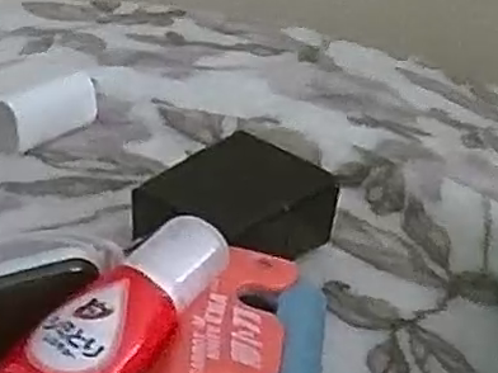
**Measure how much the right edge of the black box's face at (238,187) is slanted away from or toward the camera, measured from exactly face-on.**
away by 7°

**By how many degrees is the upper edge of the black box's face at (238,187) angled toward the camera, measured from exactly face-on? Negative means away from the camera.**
-55

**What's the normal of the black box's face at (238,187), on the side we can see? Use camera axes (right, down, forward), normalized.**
(0.08, -0.82, -0.57)

